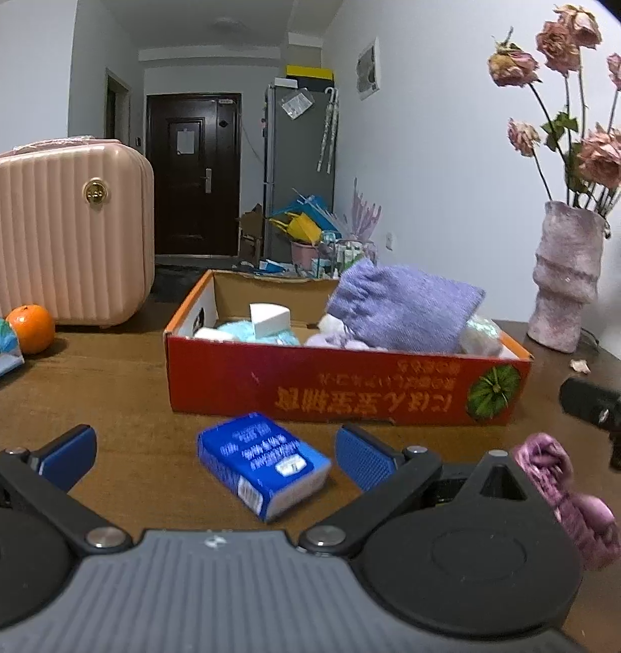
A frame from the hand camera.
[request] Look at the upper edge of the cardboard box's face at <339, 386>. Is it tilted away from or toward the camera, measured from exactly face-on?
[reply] toward
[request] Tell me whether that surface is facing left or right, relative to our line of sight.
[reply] right
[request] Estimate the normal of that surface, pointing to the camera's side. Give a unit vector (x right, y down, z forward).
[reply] [0.09, 0.41, -0.91]
